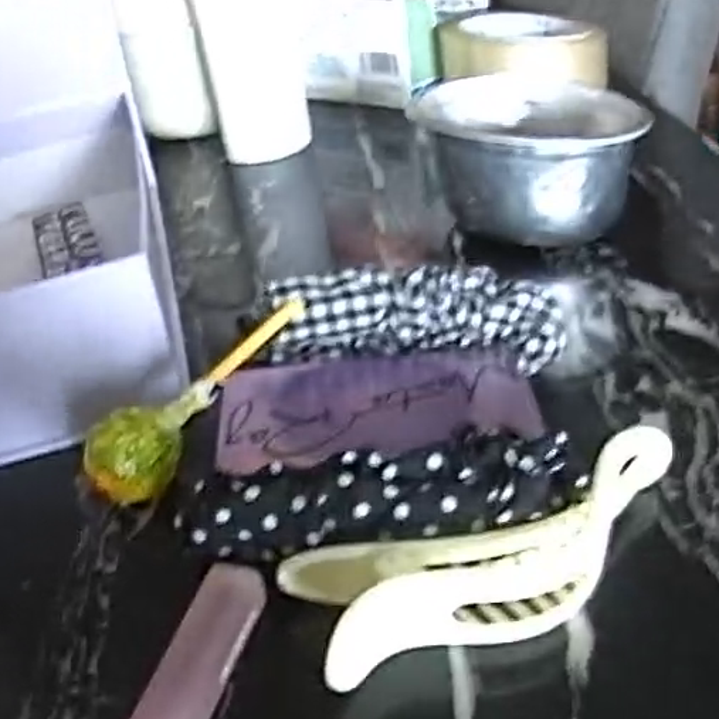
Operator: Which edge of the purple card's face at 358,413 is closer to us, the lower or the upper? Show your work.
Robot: Normal (right, down, forward): [-0.09, -0.83, -0.55]
Result: the lower edge
